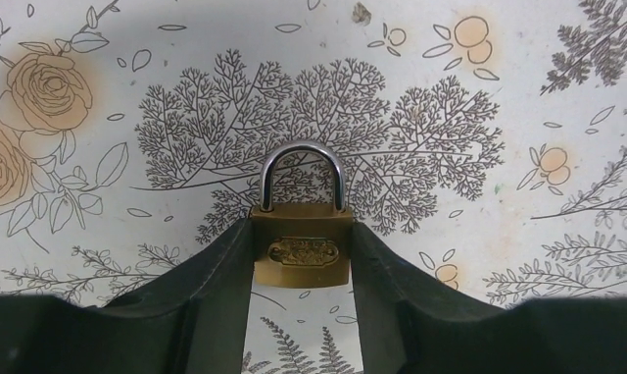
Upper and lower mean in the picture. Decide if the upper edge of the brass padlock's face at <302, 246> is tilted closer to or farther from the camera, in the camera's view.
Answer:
Closer.
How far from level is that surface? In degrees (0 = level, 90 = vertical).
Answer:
6°.
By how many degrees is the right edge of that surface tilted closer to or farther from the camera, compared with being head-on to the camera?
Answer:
0°.
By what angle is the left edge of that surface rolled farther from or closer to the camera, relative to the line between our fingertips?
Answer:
1° closer.
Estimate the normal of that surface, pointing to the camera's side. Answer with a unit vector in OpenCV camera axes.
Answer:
(0.02, 0.30, -0.95)
